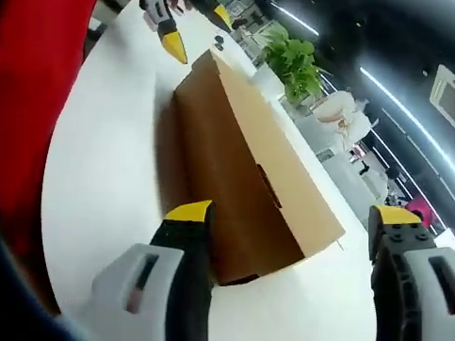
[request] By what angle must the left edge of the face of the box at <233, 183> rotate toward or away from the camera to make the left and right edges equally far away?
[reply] turn it 44 degrees toward the camera
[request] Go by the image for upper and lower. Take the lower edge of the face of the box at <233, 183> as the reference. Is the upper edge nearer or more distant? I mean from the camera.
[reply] more distant
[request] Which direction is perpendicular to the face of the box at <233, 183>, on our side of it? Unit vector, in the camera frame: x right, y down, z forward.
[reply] x=-0.71, y=-0.17, z=-0.69
